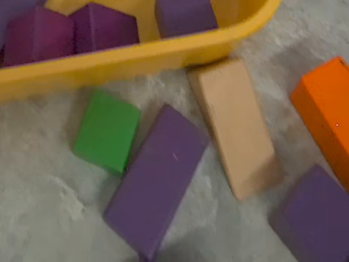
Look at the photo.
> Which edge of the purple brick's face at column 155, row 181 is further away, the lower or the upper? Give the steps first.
Normal (right, down, forward): [0.12, -0.23, -0.97]
Result: Upper
